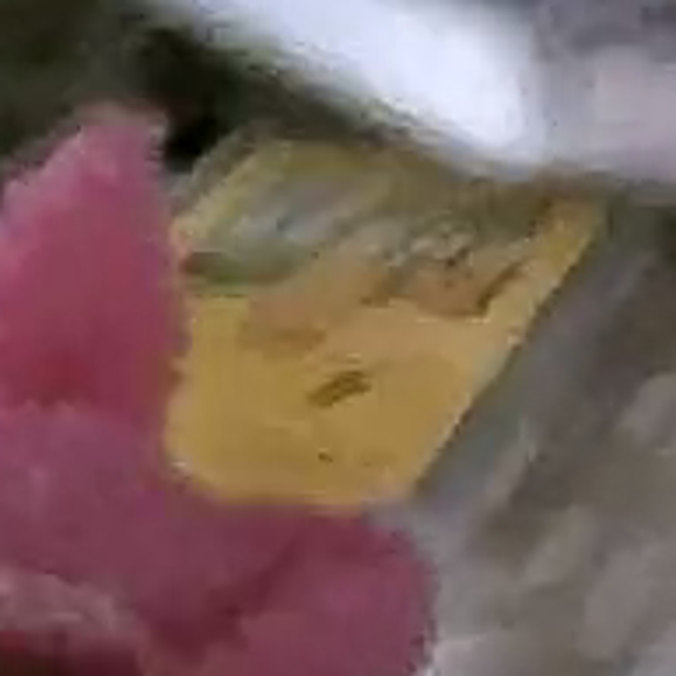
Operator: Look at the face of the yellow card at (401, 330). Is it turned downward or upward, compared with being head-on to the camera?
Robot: Upward.
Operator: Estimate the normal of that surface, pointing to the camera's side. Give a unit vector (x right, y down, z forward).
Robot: (-0.08, -0.88, -0.46)
